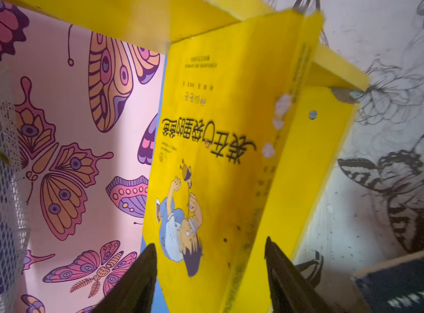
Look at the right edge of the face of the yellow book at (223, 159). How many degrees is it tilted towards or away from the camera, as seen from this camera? Towards by 49°
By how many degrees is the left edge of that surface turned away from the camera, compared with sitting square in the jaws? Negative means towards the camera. 54
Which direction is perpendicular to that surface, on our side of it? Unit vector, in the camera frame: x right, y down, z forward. [-0.80, -0.02, -0.61]
